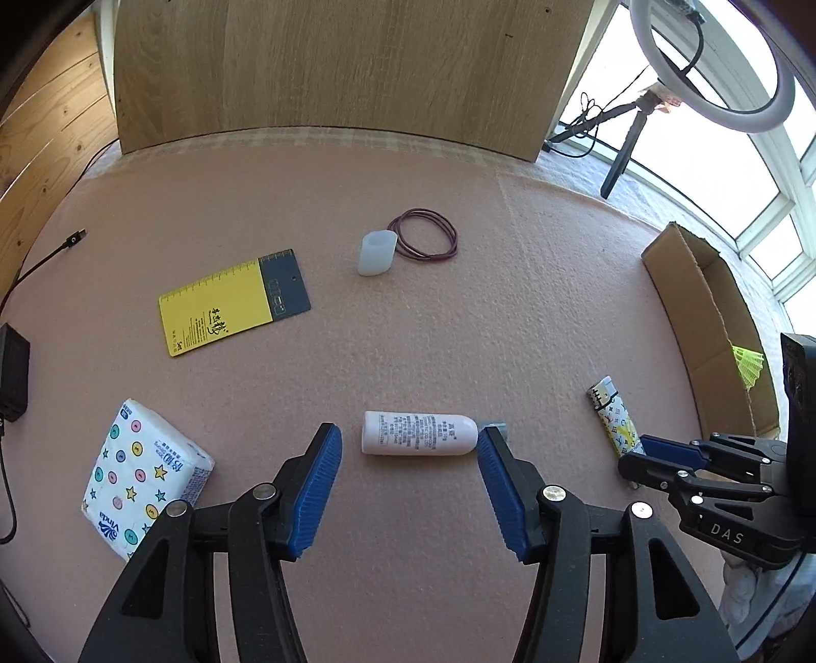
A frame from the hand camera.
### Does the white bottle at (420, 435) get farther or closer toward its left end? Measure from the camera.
Closer.

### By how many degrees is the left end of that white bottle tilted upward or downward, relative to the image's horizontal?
Up by 1°.

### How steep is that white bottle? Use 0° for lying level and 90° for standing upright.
3°.

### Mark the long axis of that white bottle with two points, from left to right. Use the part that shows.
(362, 432) and (478, 435)

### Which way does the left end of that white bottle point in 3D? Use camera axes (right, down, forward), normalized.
[-0.99, -0.07, -0.12]

